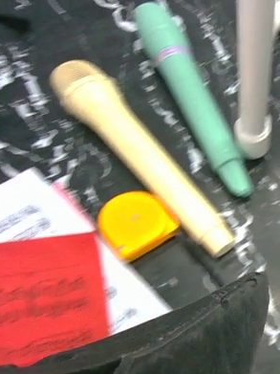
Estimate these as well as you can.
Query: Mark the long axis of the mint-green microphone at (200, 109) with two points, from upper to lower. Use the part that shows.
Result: (144, 3) and (246, 196)
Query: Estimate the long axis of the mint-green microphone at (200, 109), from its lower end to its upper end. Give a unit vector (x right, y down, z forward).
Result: (-0.35, -0.84, 0.41)
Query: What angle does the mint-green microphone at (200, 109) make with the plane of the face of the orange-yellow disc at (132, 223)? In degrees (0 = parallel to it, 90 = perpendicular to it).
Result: 0°
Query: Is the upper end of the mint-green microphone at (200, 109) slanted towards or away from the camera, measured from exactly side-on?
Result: away
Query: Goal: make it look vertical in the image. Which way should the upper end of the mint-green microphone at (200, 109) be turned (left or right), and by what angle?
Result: turn it 28° right
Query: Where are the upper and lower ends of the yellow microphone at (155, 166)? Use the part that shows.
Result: (63, 63) and (229, 249)
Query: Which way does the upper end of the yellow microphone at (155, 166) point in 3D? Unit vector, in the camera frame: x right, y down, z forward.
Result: (-0.56, -0.72, 0.41)
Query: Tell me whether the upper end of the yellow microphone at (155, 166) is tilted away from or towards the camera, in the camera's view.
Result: away
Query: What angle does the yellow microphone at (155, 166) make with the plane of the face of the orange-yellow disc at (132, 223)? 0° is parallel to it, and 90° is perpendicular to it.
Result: 0°
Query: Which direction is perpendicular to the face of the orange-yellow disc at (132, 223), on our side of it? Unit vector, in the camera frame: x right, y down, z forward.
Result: (-0.22, -0.35, -0.91)
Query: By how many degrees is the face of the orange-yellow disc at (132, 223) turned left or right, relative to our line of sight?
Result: 15° left
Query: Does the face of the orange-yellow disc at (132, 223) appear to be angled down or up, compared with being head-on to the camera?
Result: up
